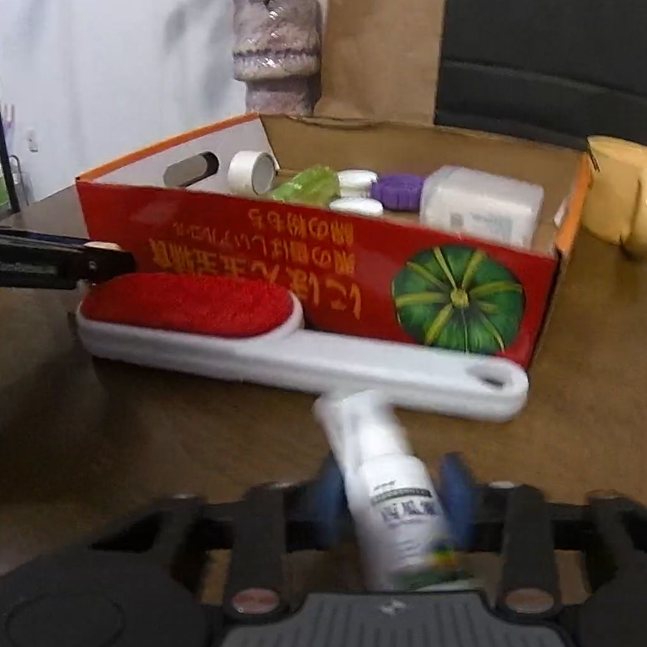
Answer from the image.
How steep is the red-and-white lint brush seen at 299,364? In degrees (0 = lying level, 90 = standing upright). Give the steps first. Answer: Ends: right 528,388; left 74,336
Axis, left to right (right, down, forward): x=0.97, y=0.09, z=-0.23
Up: x=-0.06, y=-0.82, z=-0.57
Result: 0°
